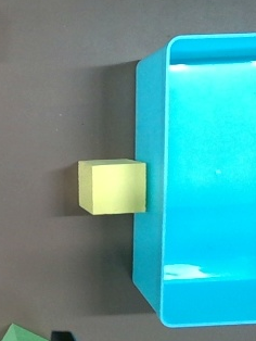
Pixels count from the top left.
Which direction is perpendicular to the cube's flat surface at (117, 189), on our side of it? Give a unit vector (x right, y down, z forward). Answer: x=0.37, y=0.12, z=-0.92
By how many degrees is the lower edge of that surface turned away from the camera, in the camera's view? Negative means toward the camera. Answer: 10
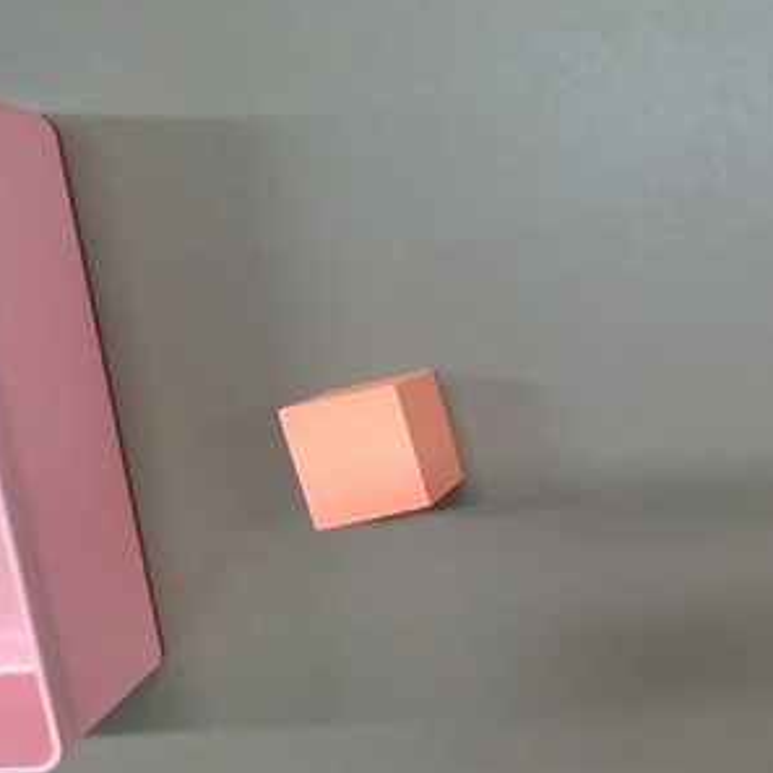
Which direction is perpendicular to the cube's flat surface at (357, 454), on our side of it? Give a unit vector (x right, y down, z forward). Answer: x=-0.31, y=0.14, z=-0.94
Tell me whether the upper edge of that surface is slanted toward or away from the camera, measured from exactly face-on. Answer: toward
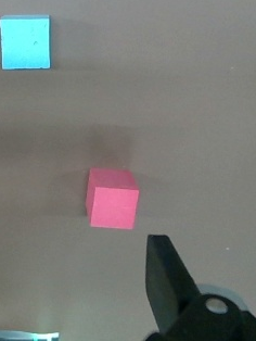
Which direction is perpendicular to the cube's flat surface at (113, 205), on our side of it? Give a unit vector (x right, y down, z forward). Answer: x=0.10, y=0.43, z=-0.90
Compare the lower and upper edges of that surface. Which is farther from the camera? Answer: lower
